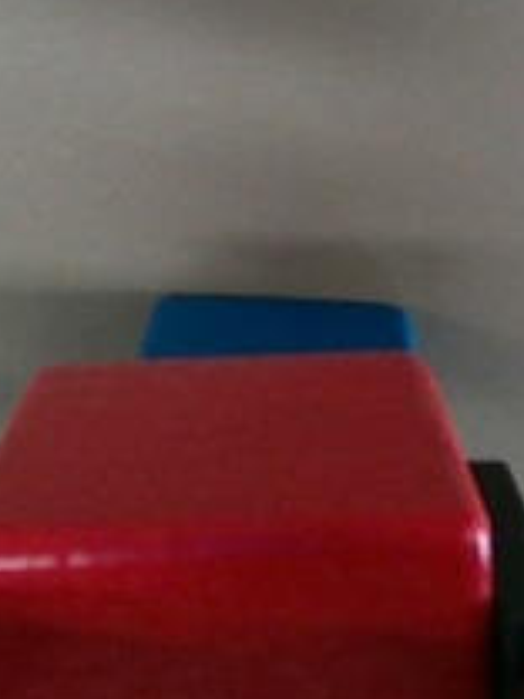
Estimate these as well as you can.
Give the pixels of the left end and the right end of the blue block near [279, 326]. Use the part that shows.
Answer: [143, 326] and [414, 326]
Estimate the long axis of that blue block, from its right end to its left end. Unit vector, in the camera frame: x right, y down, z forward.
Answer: (-0.99, 0.00, -0.11)
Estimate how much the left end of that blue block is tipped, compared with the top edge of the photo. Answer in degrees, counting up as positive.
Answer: 0
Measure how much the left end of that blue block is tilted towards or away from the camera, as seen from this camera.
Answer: 7° towards
